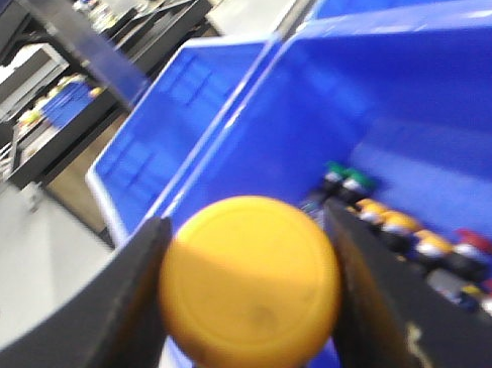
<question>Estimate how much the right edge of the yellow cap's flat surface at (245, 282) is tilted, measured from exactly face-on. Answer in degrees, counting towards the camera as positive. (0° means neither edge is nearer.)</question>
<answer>-1</answer>
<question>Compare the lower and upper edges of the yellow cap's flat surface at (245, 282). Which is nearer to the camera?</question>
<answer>the lower edge</answer>
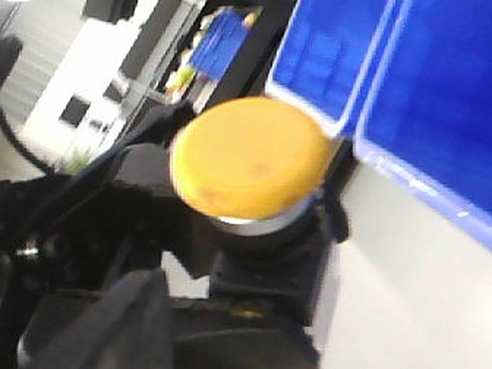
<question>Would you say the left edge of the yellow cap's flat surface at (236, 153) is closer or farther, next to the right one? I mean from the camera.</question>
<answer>farther</answer>
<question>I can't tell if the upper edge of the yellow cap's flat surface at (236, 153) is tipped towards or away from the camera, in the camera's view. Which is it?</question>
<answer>away</answer>
